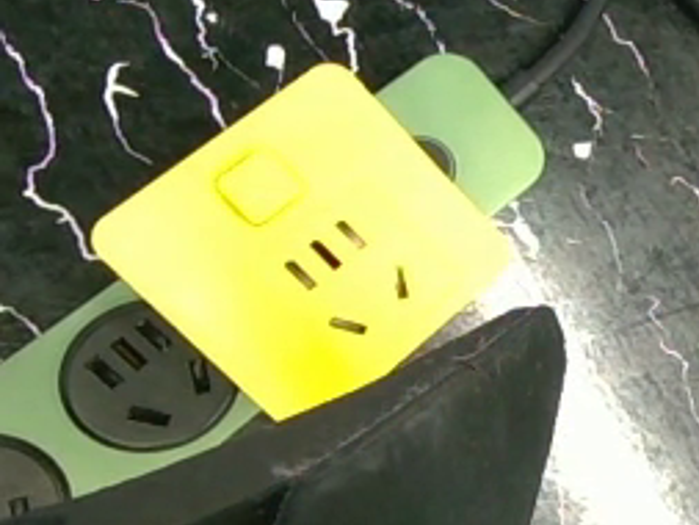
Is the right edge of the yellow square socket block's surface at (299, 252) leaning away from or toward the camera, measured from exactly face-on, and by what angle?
2 degrees away
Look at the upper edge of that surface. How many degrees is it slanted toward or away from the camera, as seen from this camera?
2 degrees away
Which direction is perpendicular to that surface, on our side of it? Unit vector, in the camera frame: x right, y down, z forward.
x=0.07, y=-0.02, z=-1.00
